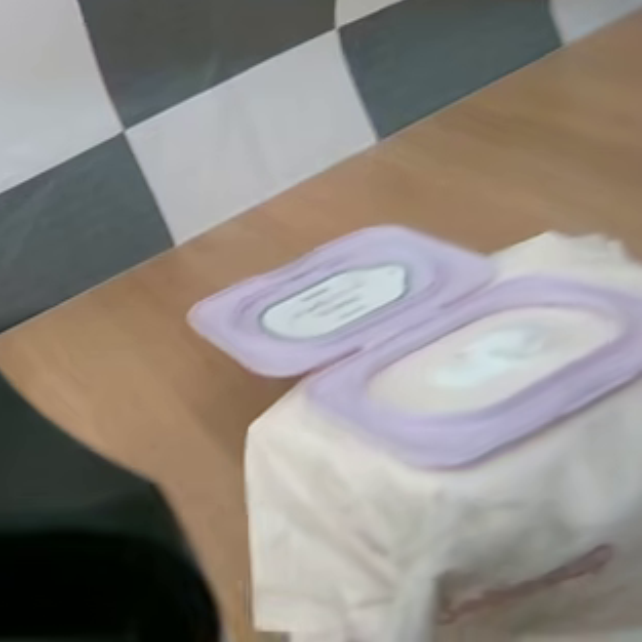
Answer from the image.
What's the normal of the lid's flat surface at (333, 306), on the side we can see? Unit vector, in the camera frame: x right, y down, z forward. [-0.14, -0.85, -0.50]
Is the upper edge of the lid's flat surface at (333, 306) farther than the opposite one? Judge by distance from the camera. yes
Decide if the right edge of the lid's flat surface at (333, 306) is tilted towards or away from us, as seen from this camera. towards us
